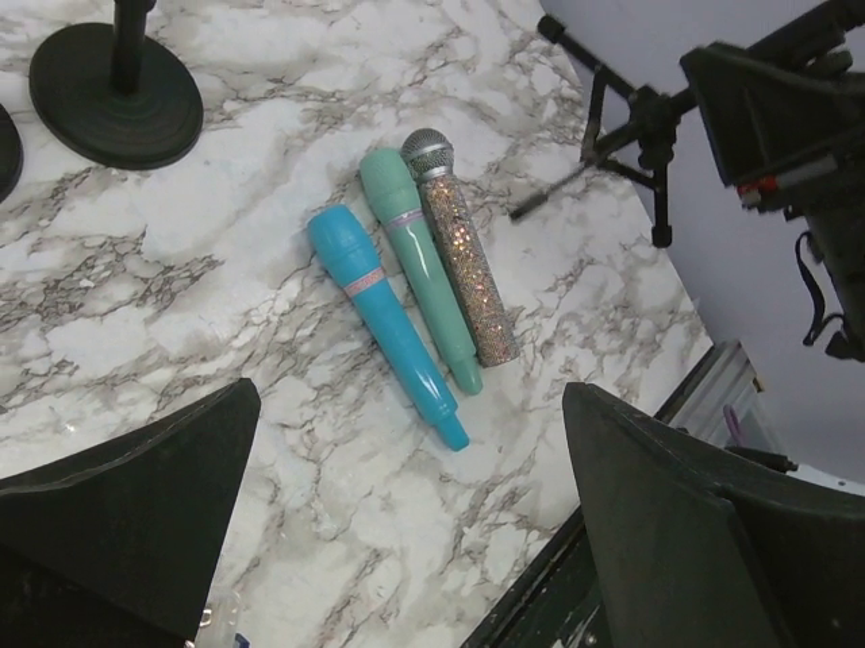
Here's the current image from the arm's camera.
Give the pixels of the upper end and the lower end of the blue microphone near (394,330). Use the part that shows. (324,211) and (462,448)
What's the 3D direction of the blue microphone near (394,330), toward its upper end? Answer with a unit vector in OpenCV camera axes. (-0.48, -0.85, -0.19)
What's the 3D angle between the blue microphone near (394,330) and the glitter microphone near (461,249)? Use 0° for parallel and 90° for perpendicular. 13°.
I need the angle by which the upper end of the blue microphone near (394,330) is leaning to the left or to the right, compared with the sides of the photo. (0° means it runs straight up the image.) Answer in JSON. {"direction": "left", "degrees": 30}
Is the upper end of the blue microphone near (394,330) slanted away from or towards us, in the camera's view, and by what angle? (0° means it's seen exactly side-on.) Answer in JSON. {"direction": "towards", "degrees": 10}
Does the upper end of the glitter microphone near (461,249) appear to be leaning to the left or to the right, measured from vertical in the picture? Left.
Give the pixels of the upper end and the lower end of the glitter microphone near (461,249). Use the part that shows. (417,130) and (502,363)
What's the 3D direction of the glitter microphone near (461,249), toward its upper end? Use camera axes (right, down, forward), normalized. (-0.35, -0.94, -0.04)
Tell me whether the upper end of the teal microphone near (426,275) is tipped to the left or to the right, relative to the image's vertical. Left.
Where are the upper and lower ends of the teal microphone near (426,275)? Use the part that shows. (375,150) and (476,394)
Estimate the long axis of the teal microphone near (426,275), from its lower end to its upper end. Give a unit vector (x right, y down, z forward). (-0.38, -0.92, -0.10)
